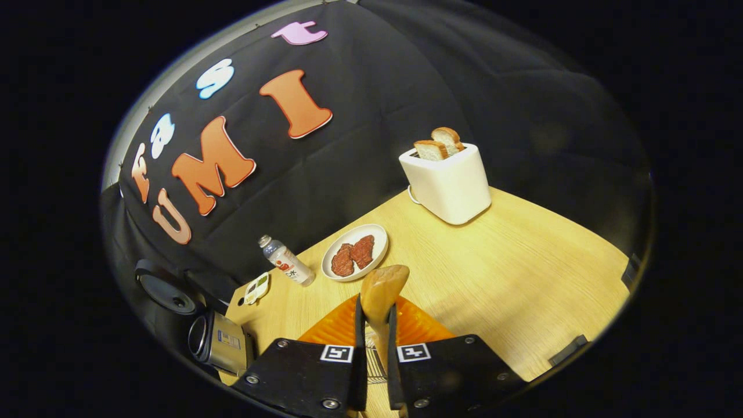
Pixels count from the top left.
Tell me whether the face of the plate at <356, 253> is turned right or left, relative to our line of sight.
Left.

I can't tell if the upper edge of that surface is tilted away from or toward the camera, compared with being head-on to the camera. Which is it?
Away.

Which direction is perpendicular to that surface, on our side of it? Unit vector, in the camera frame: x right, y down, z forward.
(-0.52, -0.76, -0.39)

